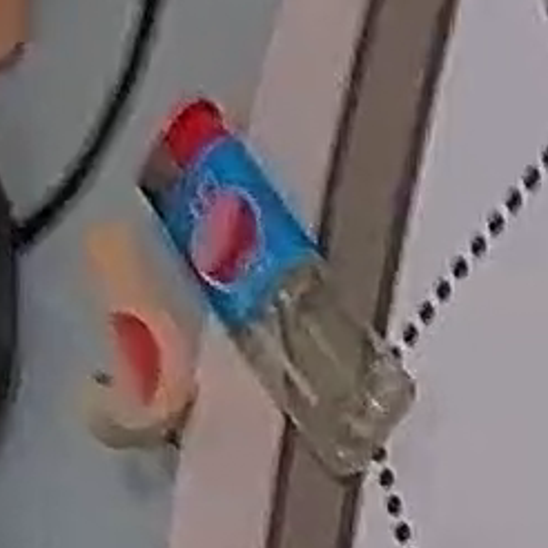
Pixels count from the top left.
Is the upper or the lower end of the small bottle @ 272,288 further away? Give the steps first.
Ends: upper 167,117; lower 386,455
Axis, lower to upper (right, down, forward): [-0.50, -0.74, 0.46]
Result: upper
